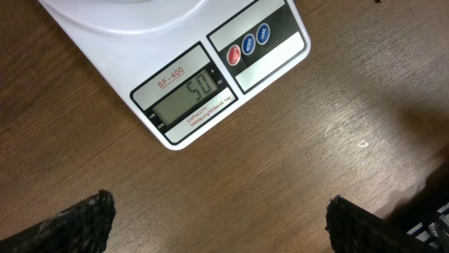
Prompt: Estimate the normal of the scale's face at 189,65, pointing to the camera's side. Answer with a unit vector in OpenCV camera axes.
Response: [0.22, 0.29, -0.93]

